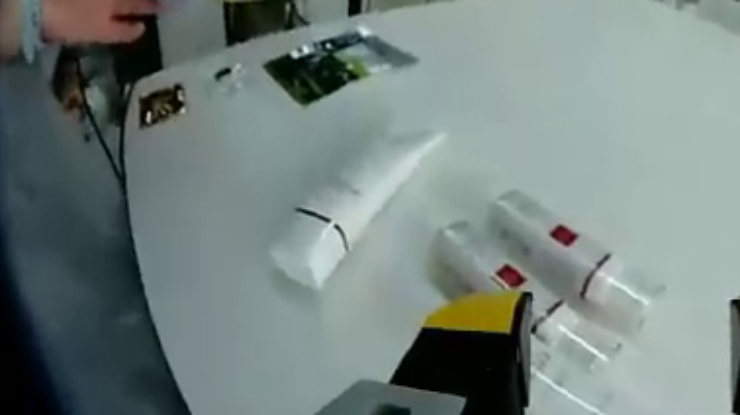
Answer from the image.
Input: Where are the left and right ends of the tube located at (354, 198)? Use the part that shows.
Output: (280, 272) and (434, 127)
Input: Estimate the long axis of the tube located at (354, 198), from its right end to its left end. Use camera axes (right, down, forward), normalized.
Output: (-0.56, 0.53, -0.63)
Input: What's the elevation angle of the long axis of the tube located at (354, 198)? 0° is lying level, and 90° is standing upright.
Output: 6°
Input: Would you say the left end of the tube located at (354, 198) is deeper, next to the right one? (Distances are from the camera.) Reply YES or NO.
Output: NO
